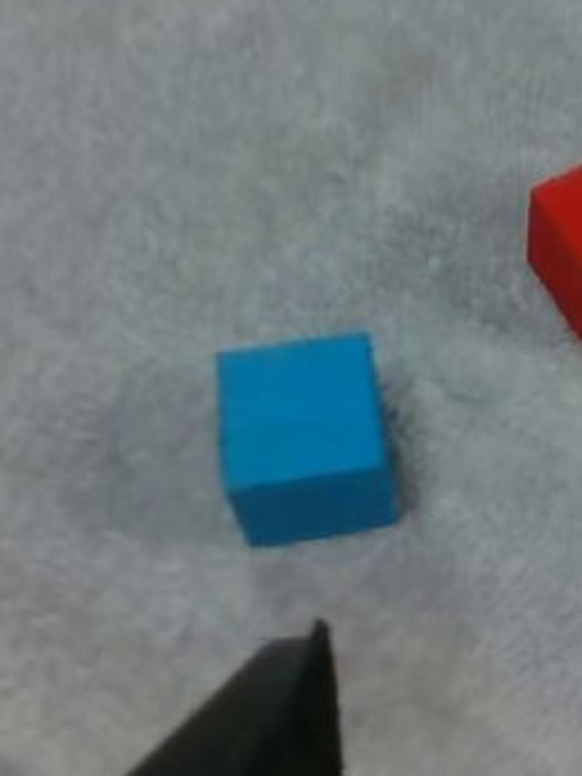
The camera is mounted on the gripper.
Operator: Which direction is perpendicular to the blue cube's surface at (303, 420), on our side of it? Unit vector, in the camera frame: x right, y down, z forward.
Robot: [-0.14, -0.43, -0.89]
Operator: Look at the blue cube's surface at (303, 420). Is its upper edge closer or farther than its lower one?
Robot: farther
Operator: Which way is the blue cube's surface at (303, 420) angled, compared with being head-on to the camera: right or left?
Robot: left
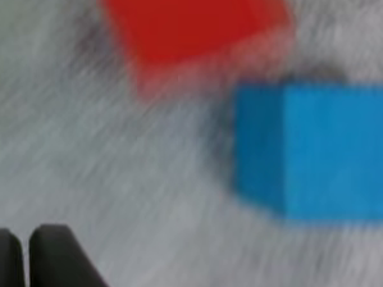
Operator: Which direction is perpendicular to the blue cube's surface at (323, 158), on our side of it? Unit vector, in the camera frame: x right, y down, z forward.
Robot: [0.25, 0.01, -0.97]
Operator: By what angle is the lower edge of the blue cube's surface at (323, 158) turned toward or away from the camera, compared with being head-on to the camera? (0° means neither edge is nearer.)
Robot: away from the camera by 1°
